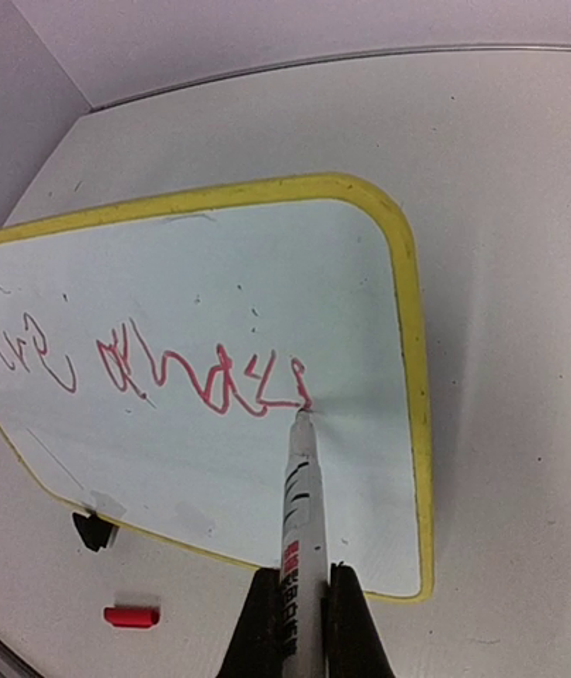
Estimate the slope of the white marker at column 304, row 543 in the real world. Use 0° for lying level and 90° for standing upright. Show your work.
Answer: Ends: lower column 304, row 677; upper column 305, row 410
Axis, upper to lower (right, down, forward): (-0.04, 0.25, -0.97)
Up: (-0.36, -0.47, -0.80)
Result: 42°
